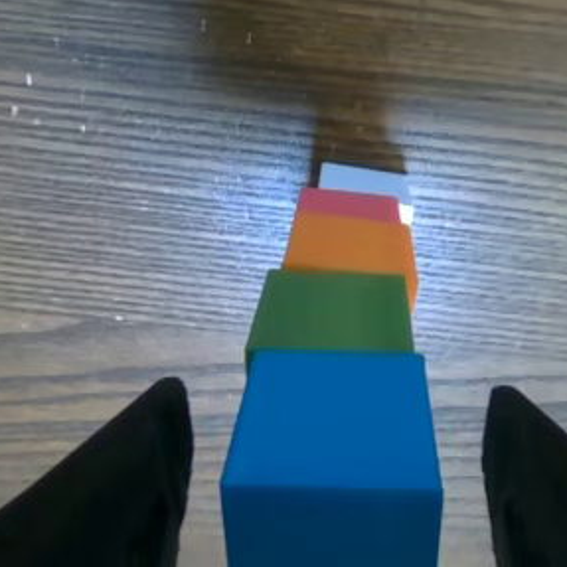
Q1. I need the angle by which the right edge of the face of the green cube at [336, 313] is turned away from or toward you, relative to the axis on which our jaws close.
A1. 0 degrees

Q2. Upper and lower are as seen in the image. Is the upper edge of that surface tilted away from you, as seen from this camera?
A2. yes

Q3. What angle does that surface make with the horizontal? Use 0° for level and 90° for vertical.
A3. 81 degrees

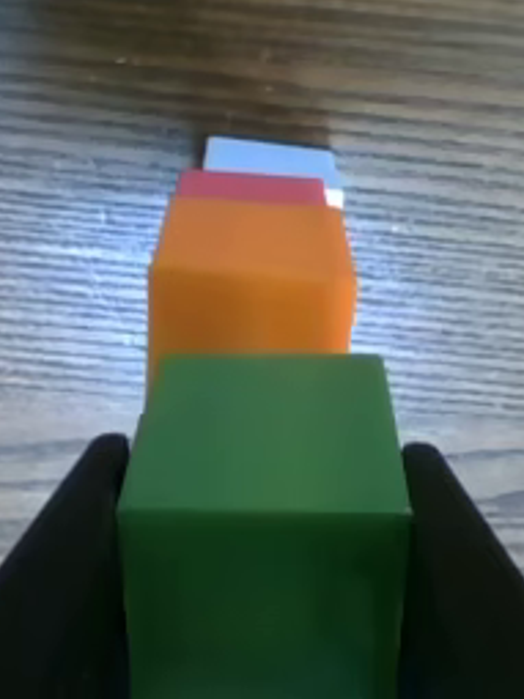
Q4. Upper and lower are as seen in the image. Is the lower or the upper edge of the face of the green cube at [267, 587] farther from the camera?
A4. lower

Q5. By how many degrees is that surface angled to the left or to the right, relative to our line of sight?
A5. right by 1 degree

